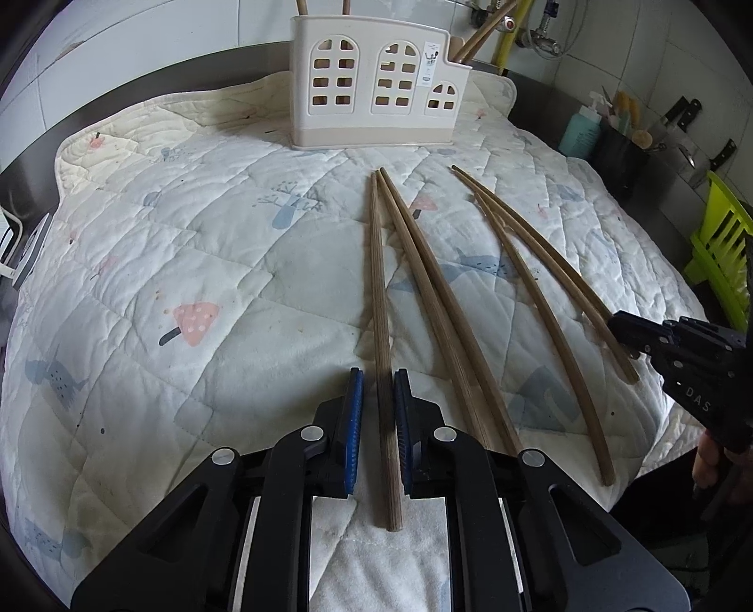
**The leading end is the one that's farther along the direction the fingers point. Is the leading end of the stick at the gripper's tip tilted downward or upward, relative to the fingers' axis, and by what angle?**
39° up

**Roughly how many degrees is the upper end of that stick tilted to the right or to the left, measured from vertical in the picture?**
4° left

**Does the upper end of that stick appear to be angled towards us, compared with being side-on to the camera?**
no

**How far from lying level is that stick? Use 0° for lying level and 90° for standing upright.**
0°

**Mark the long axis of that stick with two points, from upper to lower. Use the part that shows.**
<371, 174> and <393, 531>

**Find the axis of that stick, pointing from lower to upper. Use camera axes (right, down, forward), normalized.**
[-0.04, -0.81, 0.58]

